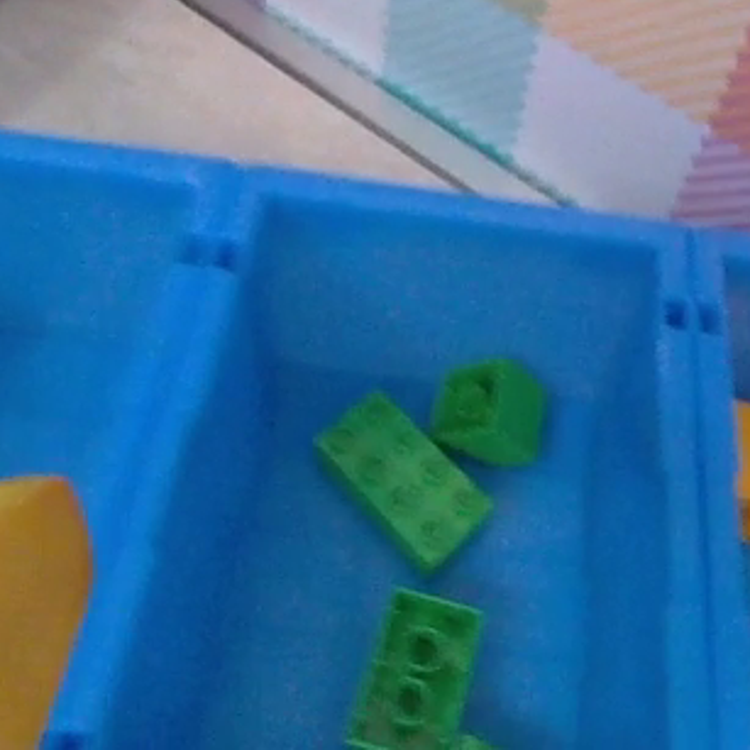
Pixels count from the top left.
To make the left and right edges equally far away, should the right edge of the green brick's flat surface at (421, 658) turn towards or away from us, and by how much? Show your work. Normal (right, down, forward): (-0.12, -0.50, -0.86)
Result: Turn it away from us by 5 deg.
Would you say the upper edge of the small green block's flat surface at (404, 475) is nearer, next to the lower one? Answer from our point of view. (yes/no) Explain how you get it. Normal (right, down, forward): (0.01, -0.47, -0.88)
Result: No.
